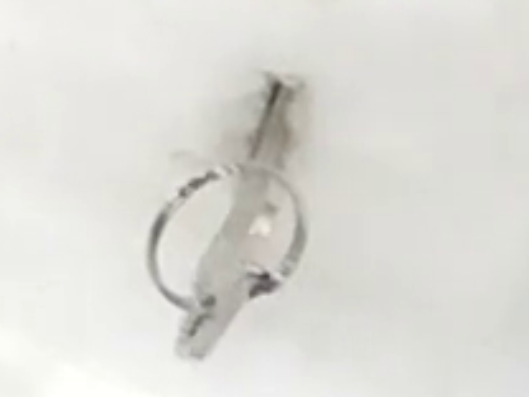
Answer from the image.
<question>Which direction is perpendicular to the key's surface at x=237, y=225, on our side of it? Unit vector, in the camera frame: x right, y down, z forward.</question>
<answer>x=-0.16, y=0.37, z=-0.91</answer>
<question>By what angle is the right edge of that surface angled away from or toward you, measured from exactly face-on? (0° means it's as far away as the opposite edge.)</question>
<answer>11 deg toward</answer>
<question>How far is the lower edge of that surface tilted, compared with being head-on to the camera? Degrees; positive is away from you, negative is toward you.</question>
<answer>24</answer>
